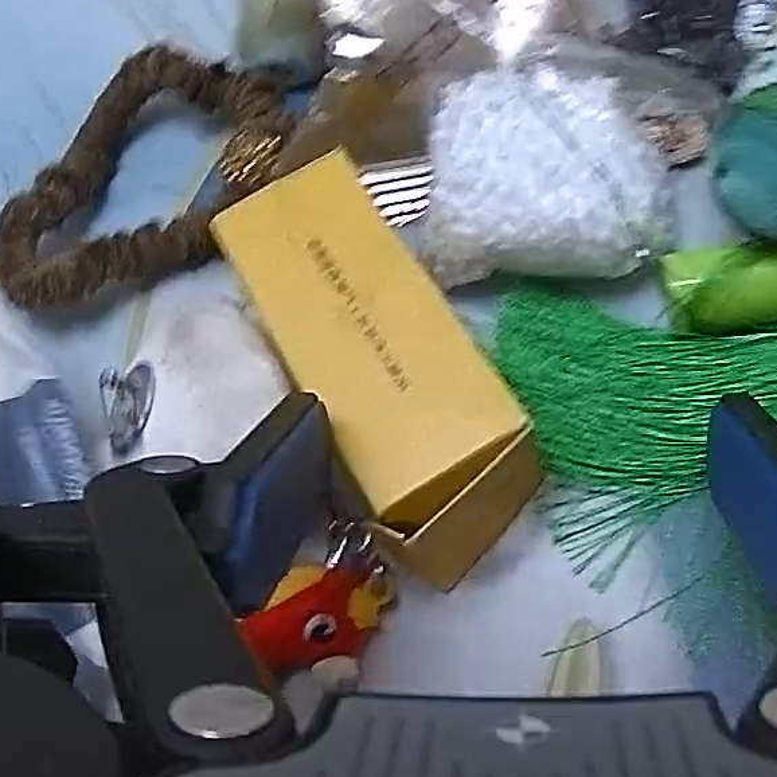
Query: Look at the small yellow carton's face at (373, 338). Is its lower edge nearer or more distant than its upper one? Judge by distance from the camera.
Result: Nearer
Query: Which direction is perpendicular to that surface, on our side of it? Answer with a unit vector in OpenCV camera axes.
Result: [-0.23, -0.36, -0.90]
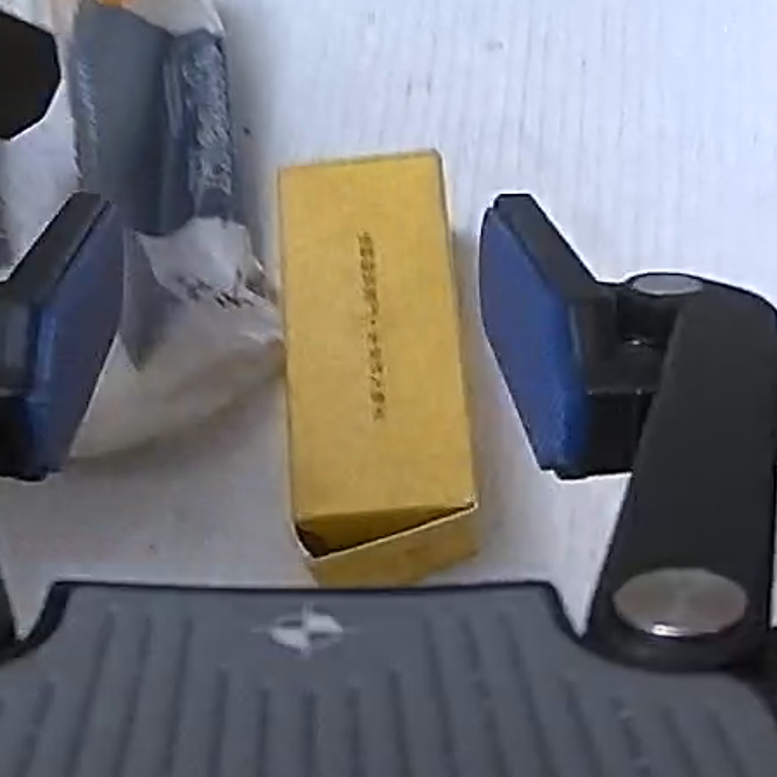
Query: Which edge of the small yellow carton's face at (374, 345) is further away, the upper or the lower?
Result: Upper
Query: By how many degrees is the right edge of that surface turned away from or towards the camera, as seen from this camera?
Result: 5° towards
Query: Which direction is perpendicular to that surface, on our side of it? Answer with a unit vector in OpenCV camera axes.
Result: [-0.08, -0.35, -0.93]
